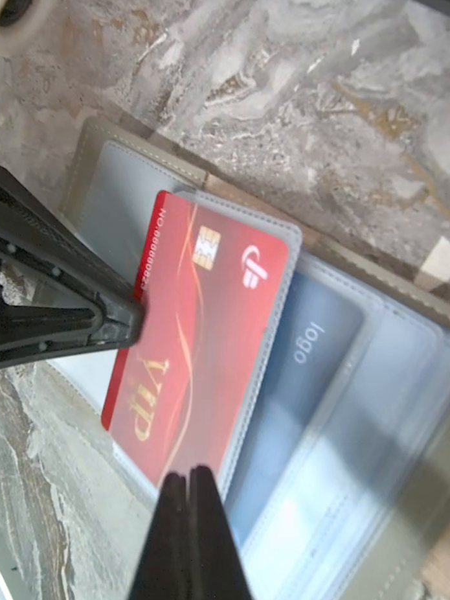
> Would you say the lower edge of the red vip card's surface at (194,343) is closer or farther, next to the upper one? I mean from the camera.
Farther.
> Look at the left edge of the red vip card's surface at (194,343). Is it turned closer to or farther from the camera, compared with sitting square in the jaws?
Farther from the camera.
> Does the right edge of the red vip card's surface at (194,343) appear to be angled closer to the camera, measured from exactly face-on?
Yes.
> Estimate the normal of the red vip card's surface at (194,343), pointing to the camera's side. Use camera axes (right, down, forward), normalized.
(-0.55, 0.07, -0.83)
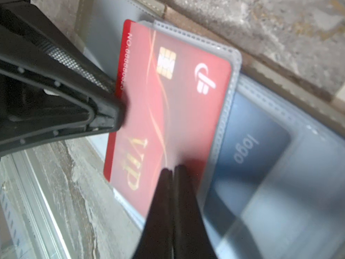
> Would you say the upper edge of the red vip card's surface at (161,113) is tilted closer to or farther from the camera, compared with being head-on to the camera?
Closer to the camera.
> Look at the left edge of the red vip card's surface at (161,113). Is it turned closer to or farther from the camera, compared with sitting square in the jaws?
Farther from the camera.
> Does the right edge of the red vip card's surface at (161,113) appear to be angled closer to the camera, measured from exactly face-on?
Yes.
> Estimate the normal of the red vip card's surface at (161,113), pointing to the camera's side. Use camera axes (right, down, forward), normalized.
(-0.59, 0.35, -0.73)
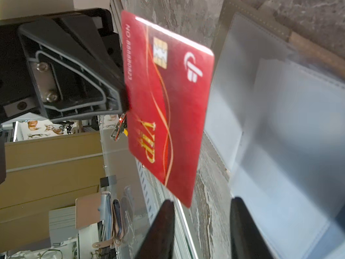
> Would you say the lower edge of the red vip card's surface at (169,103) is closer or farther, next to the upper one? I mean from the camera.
Farther.
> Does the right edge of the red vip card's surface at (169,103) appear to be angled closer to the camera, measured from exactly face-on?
Yes.
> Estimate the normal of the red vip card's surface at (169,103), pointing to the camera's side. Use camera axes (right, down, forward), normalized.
(-0.70, 0.44, -0.56)
